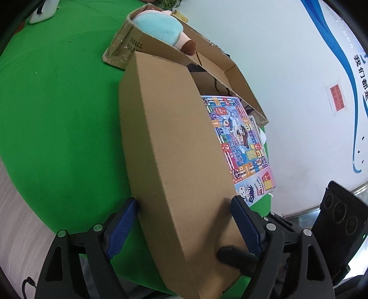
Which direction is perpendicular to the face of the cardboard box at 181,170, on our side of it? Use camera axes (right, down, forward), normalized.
[0.52, -0.40, -0.76]
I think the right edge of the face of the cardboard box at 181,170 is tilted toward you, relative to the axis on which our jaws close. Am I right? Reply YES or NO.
NO
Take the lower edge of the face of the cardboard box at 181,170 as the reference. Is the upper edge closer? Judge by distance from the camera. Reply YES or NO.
NO
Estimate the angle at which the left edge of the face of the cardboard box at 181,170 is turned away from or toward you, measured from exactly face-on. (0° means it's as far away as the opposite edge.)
32 degrees toward
